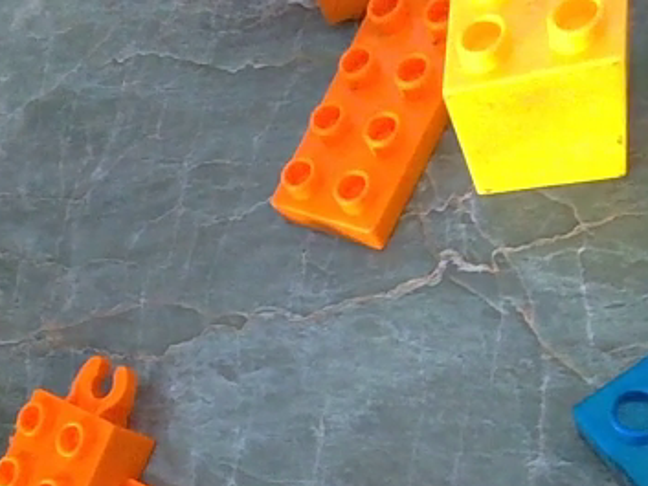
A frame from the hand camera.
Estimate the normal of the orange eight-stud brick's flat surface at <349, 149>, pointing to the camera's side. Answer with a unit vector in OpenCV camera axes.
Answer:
x=-0.34, y=-0.43, z=-0.84
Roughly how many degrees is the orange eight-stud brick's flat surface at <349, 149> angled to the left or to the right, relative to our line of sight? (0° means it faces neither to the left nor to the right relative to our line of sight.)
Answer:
Left by 22 degrees.
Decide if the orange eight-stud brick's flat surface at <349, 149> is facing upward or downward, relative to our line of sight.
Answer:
Up.
